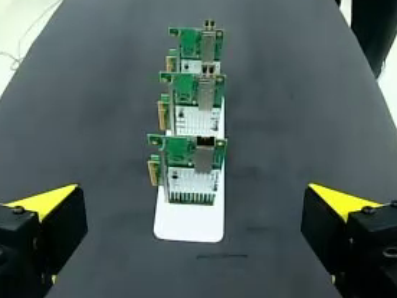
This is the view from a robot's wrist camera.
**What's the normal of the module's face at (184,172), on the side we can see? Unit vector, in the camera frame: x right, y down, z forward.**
(-0.05, 0.82, -0.57)

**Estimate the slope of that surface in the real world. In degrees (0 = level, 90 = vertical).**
87°

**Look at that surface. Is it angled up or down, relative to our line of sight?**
down

